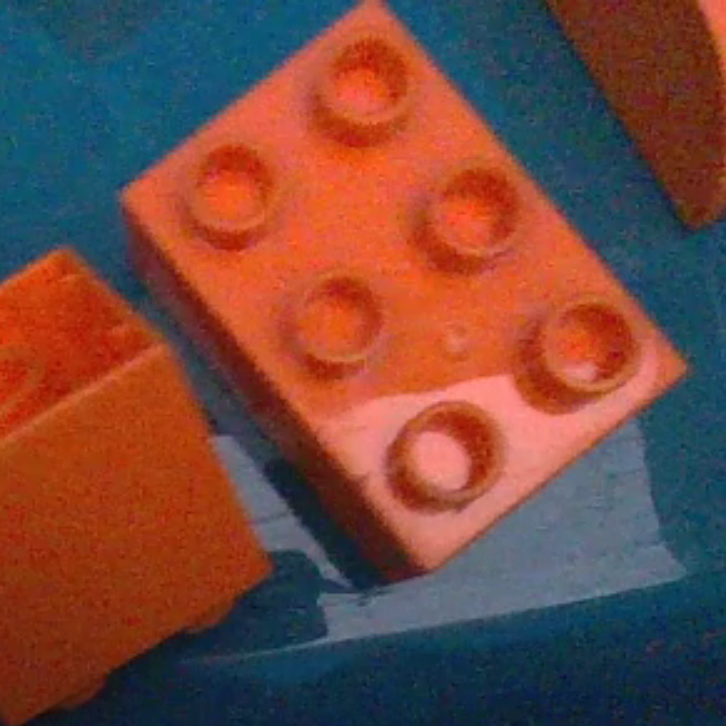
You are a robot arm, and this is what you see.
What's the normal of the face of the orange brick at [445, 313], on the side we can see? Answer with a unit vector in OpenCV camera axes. [0.18, -0.25, -0.95]
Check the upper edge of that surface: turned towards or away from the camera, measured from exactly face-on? Away from the camera
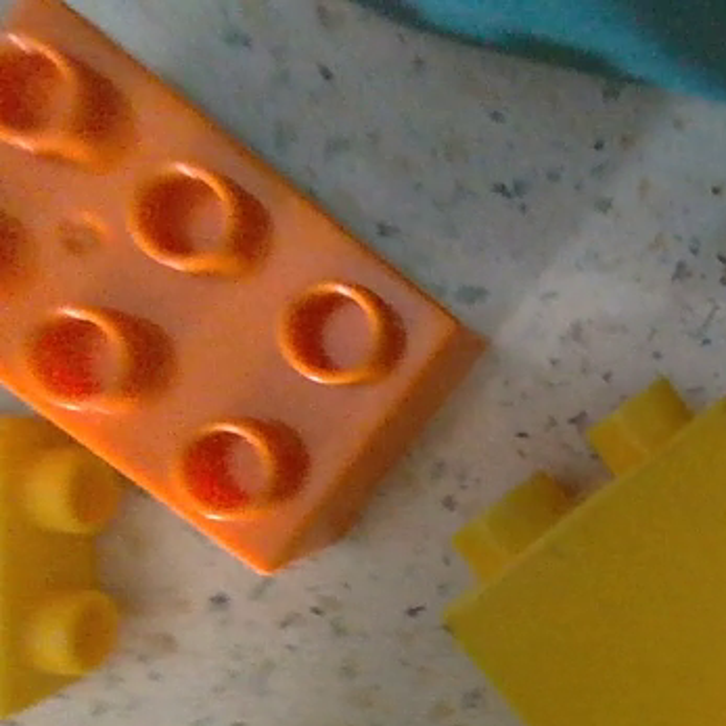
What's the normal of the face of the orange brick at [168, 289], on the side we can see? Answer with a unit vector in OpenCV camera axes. [-0.30, -0.03, -0.95]
